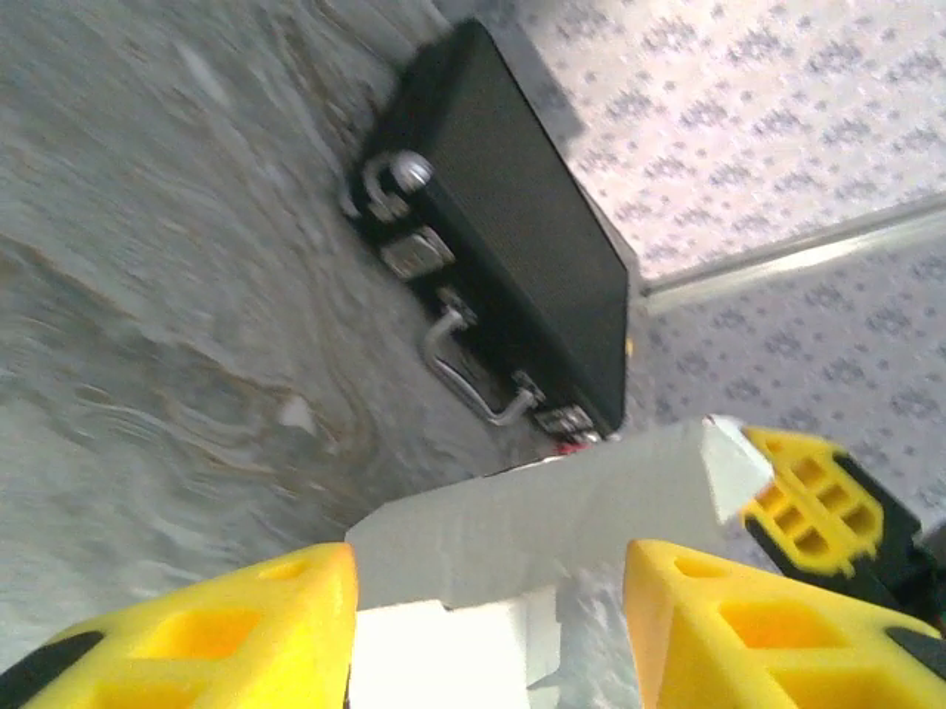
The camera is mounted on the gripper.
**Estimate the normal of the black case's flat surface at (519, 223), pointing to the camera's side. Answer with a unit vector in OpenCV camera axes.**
x=0.81, y=-0.22, z=-0.54

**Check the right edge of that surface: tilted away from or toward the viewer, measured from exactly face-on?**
Away.

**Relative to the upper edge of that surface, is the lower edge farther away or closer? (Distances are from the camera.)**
Closer.

